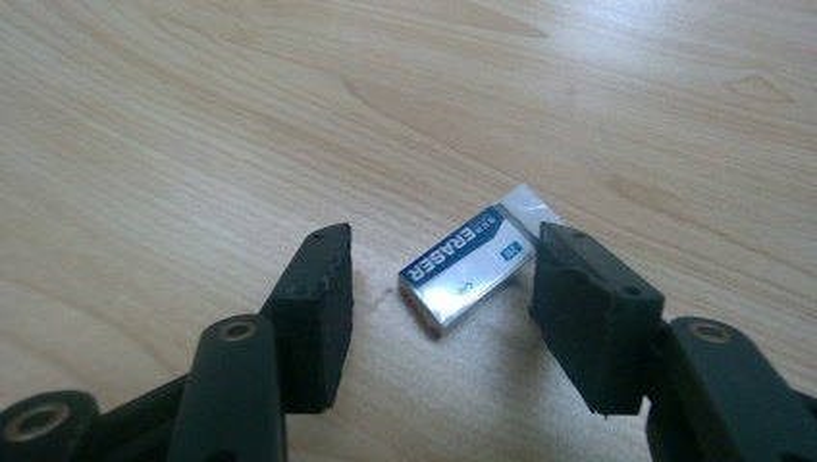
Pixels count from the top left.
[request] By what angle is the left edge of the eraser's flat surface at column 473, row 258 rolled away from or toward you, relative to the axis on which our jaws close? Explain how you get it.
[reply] Normal (right, down, forward): [0.02, -0.40, -0.92]
Line between the fingertips: [1.00, 0.01, 0.01]
Result: Toward by 1 degree
